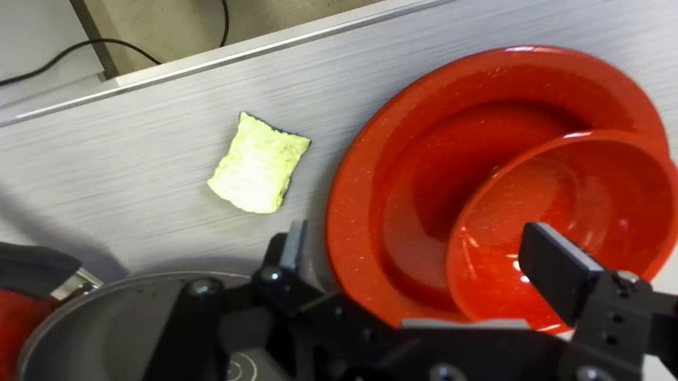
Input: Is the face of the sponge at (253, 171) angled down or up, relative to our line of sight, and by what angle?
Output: 24° down
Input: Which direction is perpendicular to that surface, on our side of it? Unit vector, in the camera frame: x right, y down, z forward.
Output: [0.02, 0.44, -0.90]
